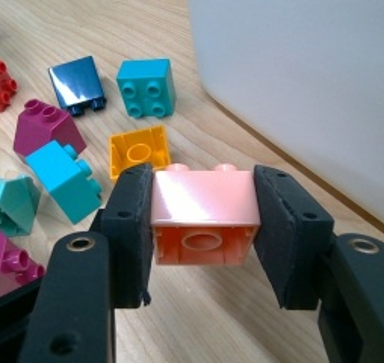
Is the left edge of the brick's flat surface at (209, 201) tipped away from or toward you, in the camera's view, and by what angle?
toward me by 7°

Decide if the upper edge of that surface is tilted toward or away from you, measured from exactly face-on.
away from me

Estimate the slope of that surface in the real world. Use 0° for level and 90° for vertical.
10°

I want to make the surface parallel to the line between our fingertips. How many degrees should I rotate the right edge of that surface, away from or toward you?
0°

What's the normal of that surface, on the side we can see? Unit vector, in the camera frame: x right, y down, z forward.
[0.05, -0.61, -0.79]

